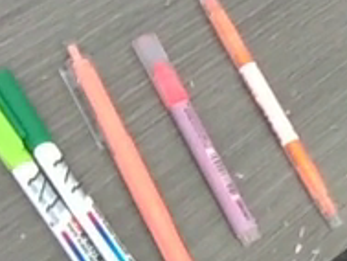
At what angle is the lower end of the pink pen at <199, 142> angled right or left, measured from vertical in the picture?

28 degrees right

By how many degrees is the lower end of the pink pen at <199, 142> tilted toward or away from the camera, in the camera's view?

15 degrees toward the camera

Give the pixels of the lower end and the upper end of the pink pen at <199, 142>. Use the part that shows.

<252, 242> and <143, 35>

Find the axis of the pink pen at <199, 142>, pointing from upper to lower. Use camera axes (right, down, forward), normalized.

(0.42, 0.87, -0.28)

